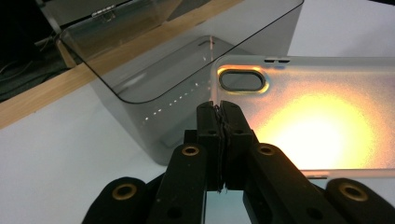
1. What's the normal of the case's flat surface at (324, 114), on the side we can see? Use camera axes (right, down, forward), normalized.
x=-0.01, y=-0.36, z=-0.93
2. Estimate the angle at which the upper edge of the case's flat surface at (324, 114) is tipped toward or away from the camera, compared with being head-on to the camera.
23° away from the camera.
